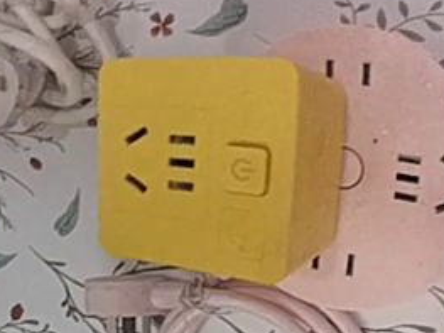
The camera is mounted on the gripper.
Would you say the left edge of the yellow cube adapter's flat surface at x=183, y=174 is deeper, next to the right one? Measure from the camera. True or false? True
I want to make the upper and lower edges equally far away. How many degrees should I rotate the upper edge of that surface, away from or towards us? Turn it 4° away from us
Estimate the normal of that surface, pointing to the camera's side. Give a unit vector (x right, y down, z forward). [-0.40, 0.04, -0.92]
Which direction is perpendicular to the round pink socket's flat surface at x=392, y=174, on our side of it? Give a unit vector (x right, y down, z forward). [-0.37, 0.04, -0.93]
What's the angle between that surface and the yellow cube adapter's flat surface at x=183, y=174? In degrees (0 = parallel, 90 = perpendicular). 2°
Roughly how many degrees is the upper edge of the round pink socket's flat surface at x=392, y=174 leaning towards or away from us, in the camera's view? 2° towards
